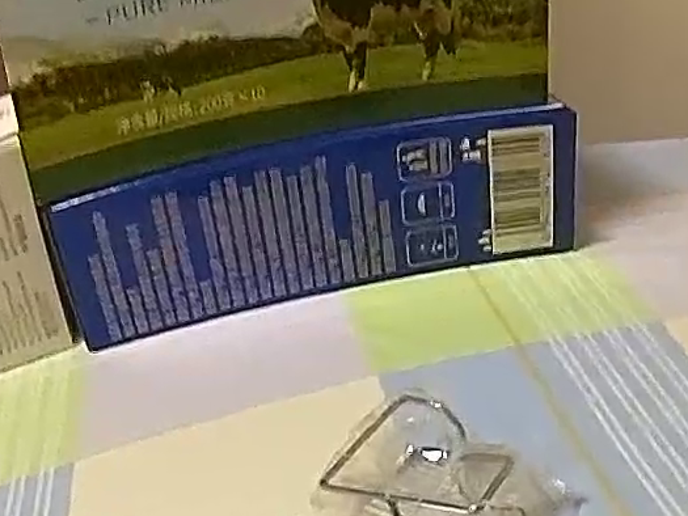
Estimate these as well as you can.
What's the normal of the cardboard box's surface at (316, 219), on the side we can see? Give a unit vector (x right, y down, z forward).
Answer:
(0.18, 0.35, -0.92)
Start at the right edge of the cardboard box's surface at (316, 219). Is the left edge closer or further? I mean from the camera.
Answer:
Closer
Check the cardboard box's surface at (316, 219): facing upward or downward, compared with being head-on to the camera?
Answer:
Down
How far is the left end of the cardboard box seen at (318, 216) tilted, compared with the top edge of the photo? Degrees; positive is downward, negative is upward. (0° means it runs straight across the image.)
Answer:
12
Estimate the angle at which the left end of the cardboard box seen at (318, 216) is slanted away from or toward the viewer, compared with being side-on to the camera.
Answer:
Toward by 6 degrees
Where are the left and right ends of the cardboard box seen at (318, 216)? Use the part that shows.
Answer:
(62, 287) and (582, 172)
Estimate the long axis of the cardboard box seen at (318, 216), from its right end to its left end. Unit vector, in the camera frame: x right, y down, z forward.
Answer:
(-0.97, 0.20, -0.11)
